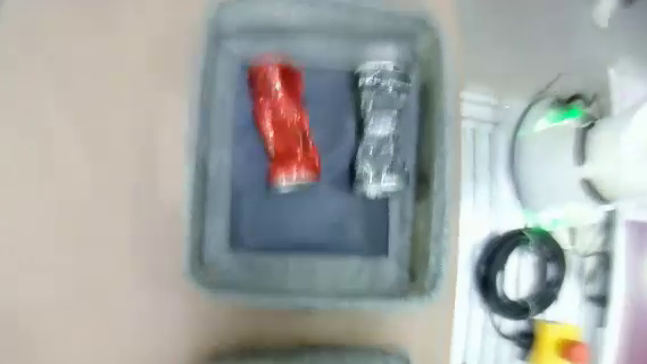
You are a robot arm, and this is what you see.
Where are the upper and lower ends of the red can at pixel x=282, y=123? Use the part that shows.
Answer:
x=268, y=58 and x=297, y=188
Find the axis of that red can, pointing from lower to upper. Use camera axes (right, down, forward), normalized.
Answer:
(-0.22, -0.96, 0.18)
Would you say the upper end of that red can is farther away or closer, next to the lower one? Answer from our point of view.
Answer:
farther away
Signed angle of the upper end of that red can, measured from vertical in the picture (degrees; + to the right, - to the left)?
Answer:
-12
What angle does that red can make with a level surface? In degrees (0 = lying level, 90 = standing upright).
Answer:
4 degrees
